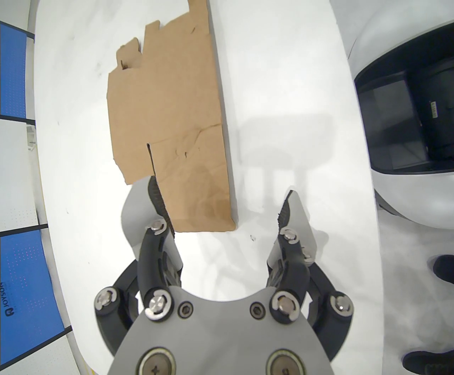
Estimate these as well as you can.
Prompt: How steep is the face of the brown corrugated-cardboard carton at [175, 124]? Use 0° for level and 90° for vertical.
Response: 2°

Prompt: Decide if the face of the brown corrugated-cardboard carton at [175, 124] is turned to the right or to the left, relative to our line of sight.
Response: Left

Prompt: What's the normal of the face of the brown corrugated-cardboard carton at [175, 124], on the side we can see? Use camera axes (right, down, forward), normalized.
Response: x=-0.40, y=0.07, z=-0.91

